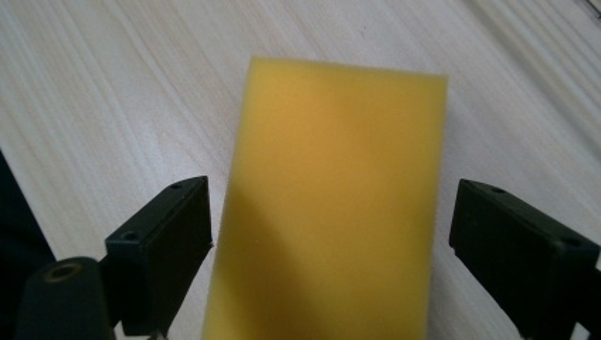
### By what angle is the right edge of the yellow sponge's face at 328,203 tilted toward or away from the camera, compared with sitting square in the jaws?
4° toward the camera

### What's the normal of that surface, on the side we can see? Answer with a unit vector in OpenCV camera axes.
(-0.06, -0.12, -0.99)

